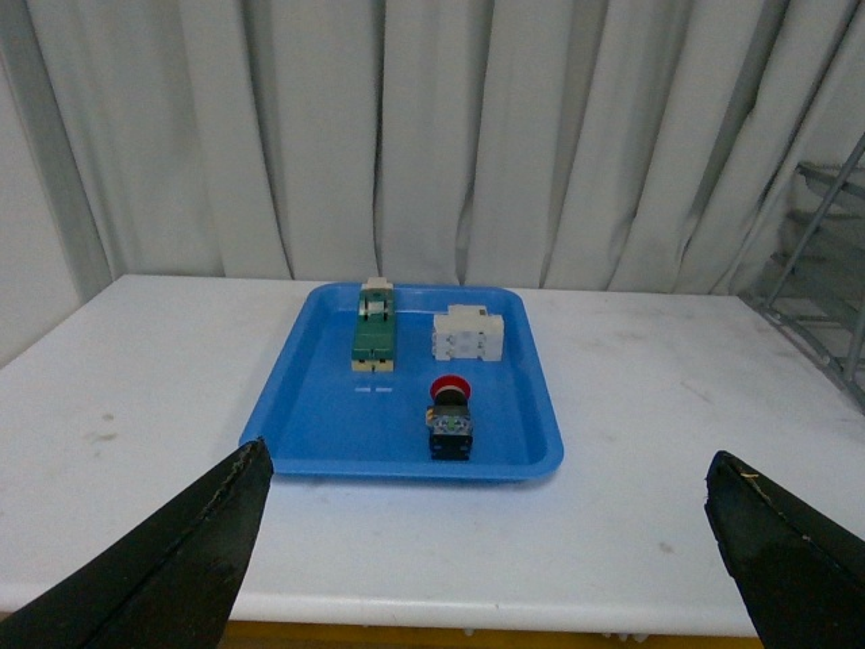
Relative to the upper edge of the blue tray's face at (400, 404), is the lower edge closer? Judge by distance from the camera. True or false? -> true
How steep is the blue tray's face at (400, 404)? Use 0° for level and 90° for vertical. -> 1°
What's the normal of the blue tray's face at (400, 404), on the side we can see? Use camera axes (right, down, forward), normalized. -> (0.02, -0.86, -0.51)
